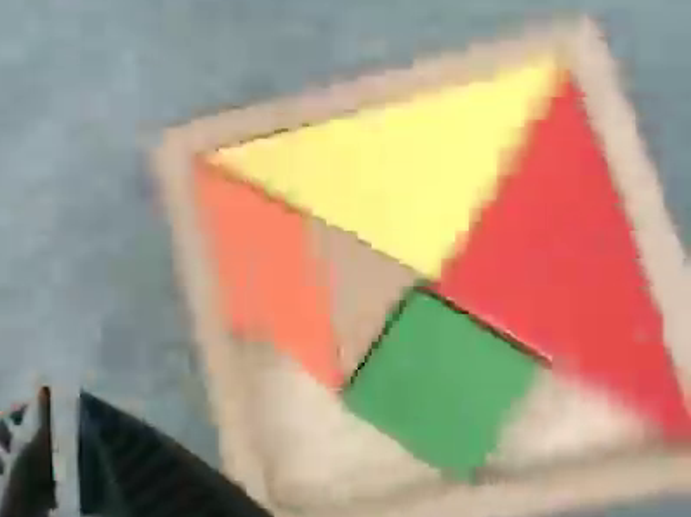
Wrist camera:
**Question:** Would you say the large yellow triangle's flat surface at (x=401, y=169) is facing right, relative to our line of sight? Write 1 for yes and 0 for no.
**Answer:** 1

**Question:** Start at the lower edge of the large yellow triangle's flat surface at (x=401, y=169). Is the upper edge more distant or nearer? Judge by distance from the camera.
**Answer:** More distant.

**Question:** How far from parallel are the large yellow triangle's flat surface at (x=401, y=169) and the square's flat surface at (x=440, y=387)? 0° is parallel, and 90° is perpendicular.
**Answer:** 1 degree.

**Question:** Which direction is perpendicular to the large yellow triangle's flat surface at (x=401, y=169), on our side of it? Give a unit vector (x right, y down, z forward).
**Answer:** x=0.15, y=-0.08, z=-0.99

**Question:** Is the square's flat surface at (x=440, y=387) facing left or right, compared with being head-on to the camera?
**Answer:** Right.

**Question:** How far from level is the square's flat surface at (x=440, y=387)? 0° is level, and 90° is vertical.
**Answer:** 2 degrees.

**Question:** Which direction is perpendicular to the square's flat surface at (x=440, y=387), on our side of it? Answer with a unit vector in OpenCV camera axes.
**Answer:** x=0.13, y=-0.07, z=-0.99

